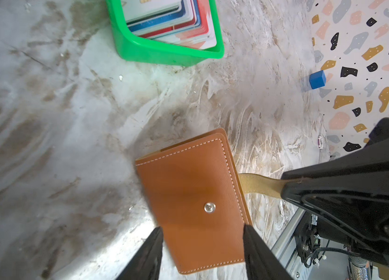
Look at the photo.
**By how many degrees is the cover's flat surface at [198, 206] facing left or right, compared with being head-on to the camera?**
9 degrees left

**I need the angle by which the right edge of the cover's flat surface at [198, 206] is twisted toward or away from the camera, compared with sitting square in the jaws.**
7 degrees toward

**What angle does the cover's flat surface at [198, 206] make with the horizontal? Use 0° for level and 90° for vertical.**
48 degrees

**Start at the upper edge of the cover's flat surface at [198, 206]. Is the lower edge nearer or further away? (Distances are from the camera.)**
further away

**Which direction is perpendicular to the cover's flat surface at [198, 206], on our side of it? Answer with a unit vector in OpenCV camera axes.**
[-0.16, 0.18, -0.97]

